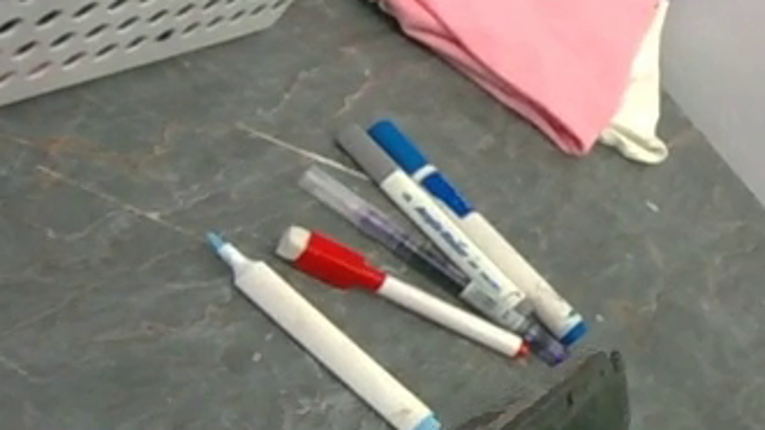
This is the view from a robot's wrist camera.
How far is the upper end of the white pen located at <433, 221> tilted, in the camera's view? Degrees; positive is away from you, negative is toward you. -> 17
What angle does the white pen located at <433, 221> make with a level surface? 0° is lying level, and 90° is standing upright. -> 2°
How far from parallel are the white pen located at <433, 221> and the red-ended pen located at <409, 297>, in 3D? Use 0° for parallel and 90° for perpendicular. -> 38°
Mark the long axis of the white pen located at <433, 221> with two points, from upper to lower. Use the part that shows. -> <342, 129> and <518, 307>
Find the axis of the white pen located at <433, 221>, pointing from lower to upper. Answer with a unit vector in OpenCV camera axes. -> [-0.63, -0.71, 0.31]
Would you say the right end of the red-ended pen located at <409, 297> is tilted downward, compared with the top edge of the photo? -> yes
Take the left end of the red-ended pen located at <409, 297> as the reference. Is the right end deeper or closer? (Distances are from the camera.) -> deeper
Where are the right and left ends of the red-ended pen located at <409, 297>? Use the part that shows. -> <525, 352> and <281, 237>
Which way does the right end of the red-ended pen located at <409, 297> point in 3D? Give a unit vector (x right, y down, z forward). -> [0.84, 0.48, 0.26]
